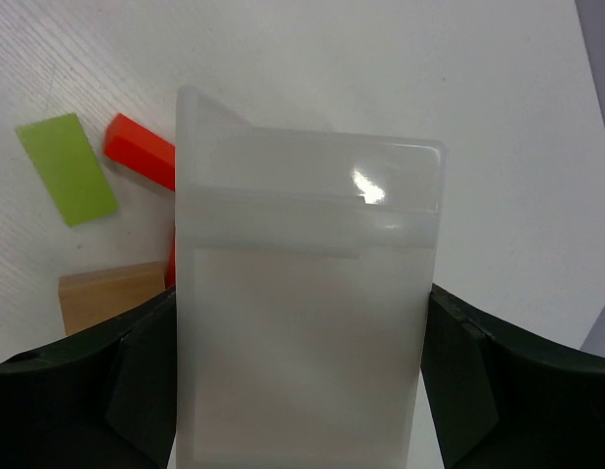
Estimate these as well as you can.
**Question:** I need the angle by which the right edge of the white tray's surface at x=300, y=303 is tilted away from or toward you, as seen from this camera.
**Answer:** 5 degrees away

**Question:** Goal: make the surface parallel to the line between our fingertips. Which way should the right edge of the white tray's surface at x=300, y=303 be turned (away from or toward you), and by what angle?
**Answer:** turn it 7 degrees toward me

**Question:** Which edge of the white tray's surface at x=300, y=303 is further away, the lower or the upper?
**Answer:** lower

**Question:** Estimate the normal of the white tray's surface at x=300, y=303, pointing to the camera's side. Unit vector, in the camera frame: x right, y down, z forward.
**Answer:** (0.09, 0.16, -0.98)

